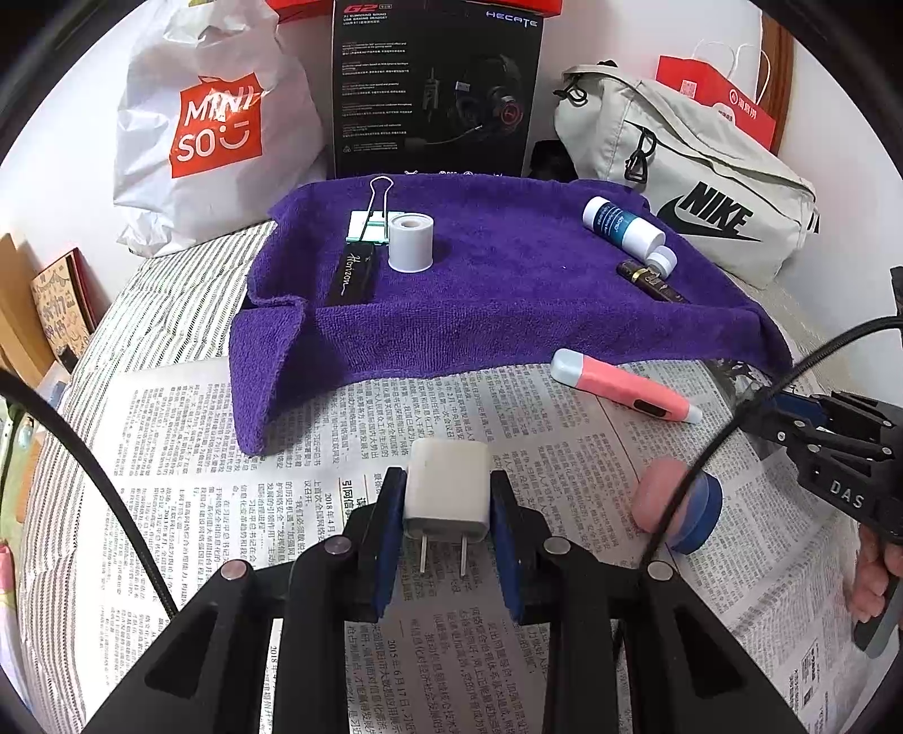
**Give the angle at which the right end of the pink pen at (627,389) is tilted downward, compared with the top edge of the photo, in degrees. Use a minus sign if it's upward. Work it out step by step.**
Ends: right (702,418); left (551,362)
Result: 20

